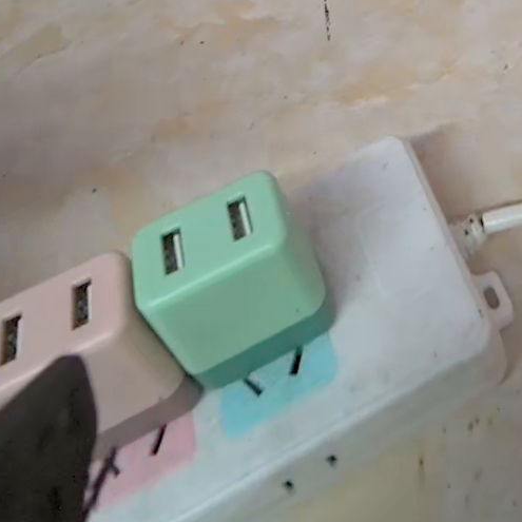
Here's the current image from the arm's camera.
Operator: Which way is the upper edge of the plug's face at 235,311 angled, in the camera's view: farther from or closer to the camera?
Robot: closer
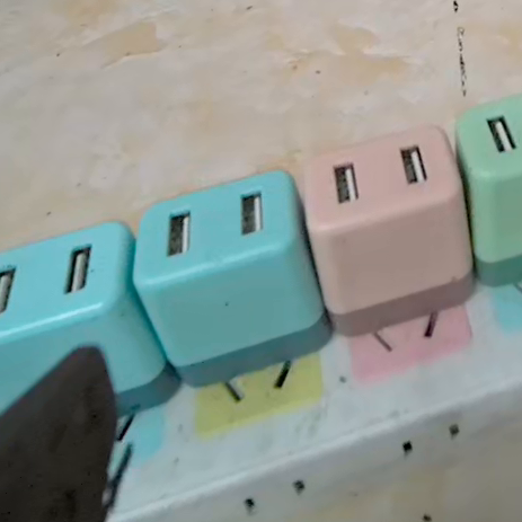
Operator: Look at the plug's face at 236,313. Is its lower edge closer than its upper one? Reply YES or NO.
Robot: NO
